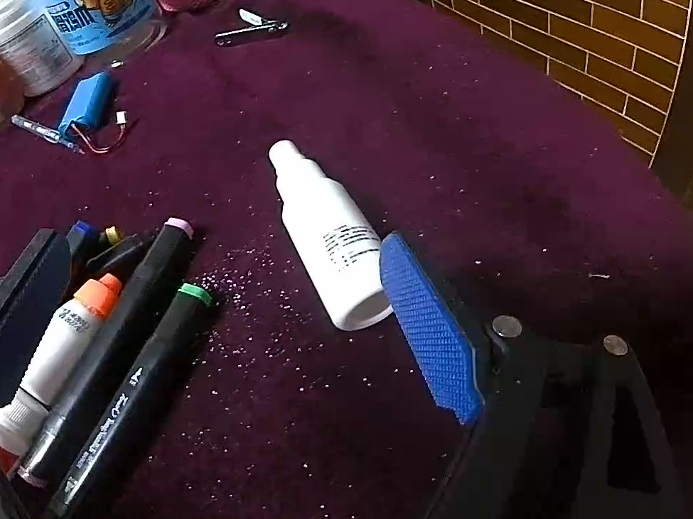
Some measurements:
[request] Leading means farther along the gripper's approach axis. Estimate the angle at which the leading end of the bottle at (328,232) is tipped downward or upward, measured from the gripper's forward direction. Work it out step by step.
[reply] Ends: upper (282,140); lower (371,324)
Axis, lower to upper (right, down, forward): [-0.36, -0.72, 0.59]
Fingers: [-0.26, -0.54, 0.80]
Result: up by 15 degrees
